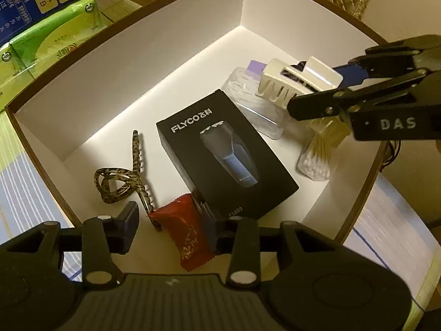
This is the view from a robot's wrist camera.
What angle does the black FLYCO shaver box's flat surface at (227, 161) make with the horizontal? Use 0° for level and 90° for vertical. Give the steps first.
Normal (right, down, forward): [0.11, -0.37, -0.92]
Up: [0.10, -0.37, -0.92]
Result: 0 degrees.
